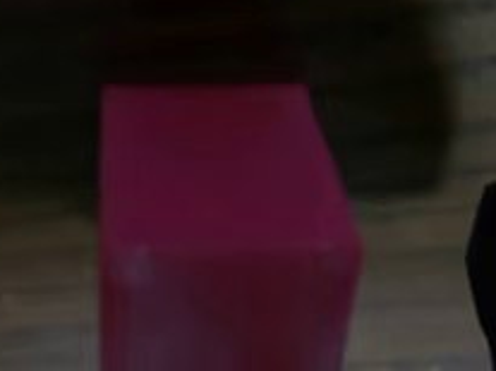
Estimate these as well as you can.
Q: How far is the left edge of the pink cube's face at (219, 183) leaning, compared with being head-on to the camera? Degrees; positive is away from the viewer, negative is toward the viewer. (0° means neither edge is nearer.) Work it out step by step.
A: Normal (right, down, forward): (0.07, -0.78, -0.63)
Result: -5
